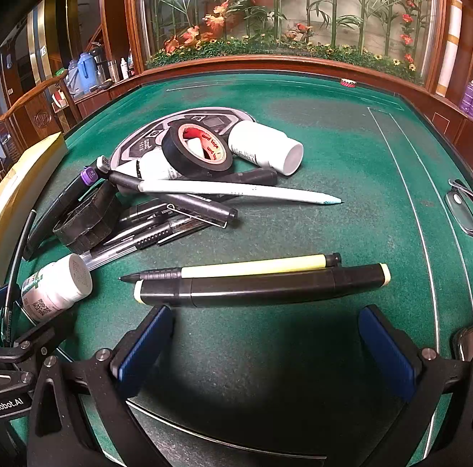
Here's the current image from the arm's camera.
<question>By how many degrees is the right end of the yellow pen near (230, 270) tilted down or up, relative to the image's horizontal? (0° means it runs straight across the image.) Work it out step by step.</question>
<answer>Ends: right (341, 259); left (119, 275)
Result: 4 degrees up.</answer>
